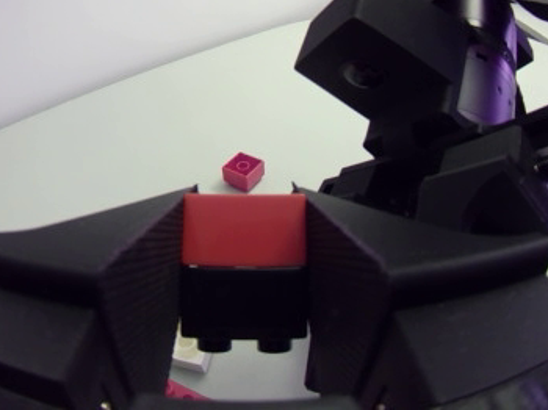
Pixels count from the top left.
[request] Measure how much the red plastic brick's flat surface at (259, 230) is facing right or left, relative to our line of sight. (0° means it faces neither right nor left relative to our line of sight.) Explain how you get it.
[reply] Normal (right, down, forward): (0.06, 0.04, -1.00)
Result: right by 1°
